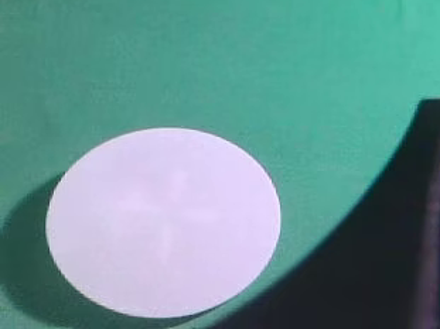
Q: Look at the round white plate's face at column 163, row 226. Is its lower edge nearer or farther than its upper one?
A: Nearer
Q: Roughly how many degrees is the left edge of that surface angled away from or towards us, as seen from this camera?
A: 7 deg towards us
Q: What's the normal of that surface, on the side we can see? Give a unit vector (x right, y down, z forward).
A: x=0.15, y=-0.64, z=-0.76
